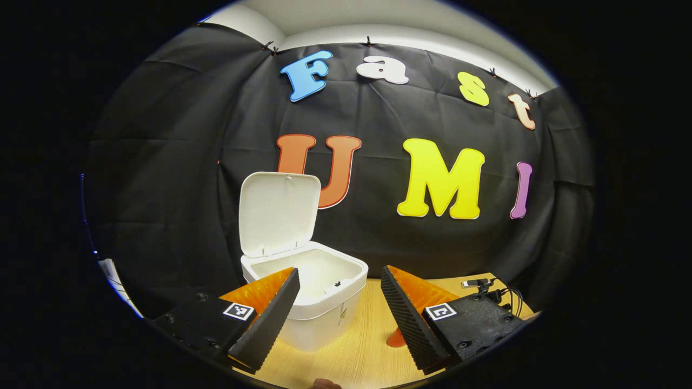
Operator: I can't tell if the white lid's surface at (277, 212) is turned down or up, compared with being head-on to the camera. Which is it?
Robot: down
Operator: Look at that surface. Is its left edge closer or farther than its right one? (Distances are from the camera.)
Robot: closer
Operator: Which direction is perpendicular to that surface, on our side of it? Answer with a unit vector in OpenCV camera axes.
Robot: [0.80, 0.21, -0.57]
